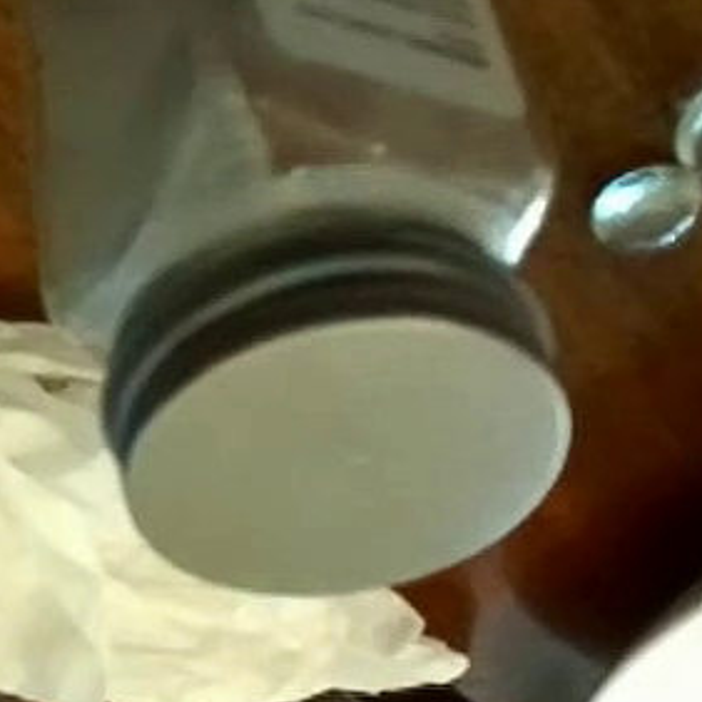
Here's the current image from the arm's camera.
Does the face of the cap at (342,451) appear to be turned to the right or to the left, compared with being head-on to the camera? To the right
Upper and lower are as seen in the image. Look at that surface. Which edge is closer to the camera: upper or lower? The upper edge
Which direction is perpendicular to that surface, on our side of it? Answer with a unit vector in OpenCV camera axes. [0.17, 0.73, -0.67]
